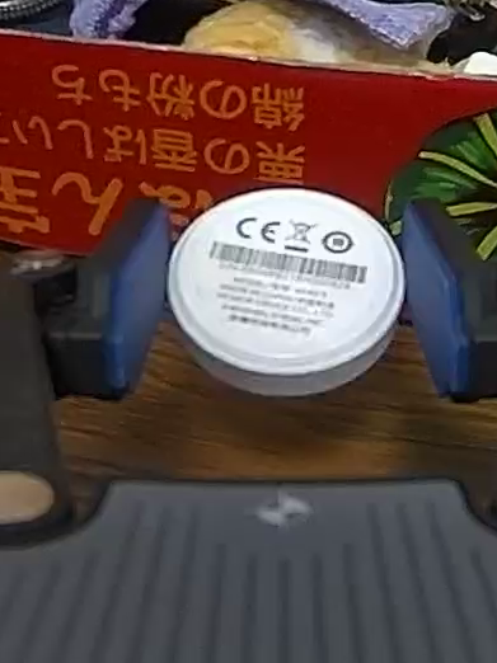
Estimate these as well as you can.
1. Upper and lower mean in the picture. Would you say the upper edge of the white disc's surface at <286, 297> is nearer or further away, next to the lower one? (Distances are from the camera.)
further away
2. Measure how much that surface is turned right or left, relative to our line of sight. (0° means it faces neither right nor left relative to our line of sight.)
0 degrees
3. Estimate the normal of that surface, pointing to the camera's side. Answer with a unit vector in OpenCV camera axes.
[-0.03, -0.44, -0.90]
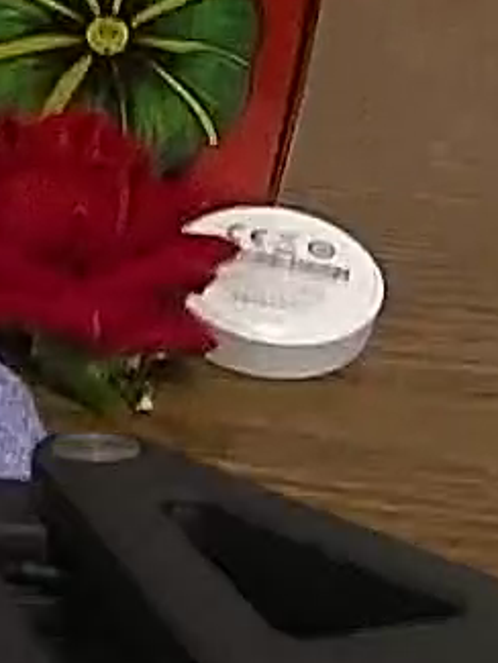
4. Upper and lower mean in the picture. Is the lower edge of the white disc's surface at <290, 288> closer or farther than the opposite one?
closer
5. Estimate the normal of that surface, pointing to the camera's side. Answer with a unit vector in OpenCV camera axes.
[0.26, -0.73, -0.63]
